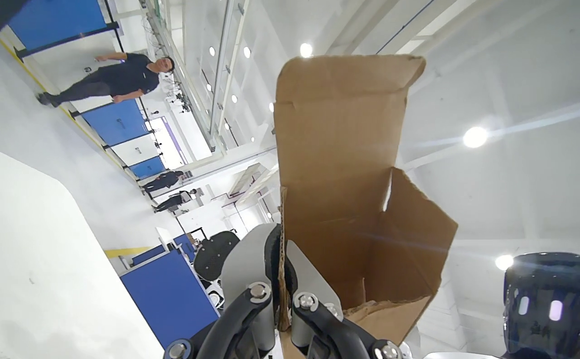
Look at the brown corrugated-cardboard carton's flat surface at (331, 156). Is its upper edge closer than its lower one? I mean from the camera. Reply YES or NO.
YES
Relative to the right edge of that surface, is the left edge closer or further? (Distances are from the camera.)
closer
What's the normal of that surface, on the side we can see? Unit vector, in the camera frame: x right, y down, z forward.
(0.19, 0.41, -0.89)
